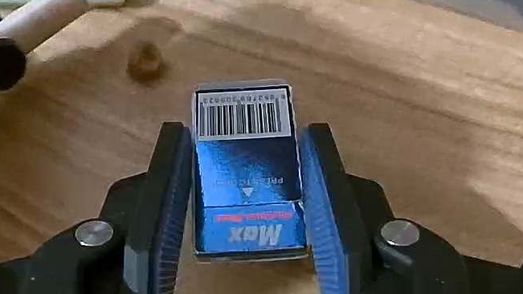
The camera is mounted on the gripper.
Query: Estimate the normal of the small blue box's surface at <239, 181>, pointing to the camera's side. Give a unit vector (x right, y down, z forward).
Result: (0.00, -0.40, -0.92)
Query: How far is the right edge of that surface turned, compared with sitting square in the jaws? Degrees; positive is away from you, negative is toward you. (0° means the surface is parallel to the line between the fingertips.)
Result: -3
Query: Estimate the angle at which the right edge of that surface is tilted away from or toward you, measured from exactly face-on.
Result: toward by 3°
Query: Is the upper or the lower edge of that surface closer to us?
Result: lower
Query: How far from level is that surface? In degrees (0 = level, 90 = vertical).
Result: 5°
